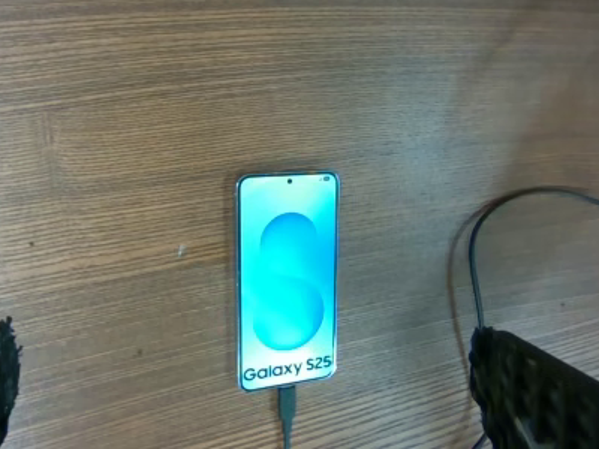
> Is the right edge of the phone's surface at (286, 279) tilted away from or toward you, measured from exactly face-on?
away from me
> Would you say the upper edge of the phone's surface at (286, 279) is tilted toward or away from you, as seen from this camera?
toward me
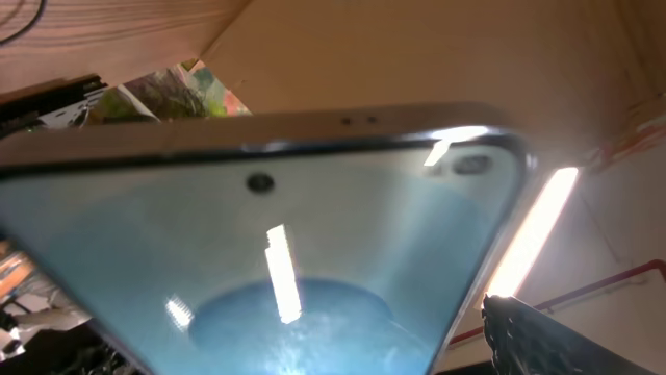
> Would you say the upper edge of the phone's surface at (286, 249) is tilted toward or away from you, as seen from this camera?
toward me
